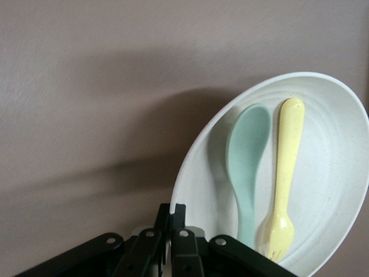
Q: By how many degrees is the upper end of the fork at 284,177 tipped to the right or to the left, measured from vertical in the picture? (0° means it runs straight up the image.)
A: To the right by 6°.
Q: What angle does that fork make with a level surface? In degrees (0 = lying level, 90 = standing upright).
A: 1°.
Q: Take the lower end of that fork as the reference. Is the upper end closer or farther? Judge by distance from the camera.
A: Closer.
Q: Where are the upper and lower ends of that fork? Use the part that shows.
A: 292,98 and 276,261
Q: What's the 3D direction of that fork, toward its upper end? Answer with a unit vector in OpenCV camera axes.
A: (-0.01, -0.97, -0.23)
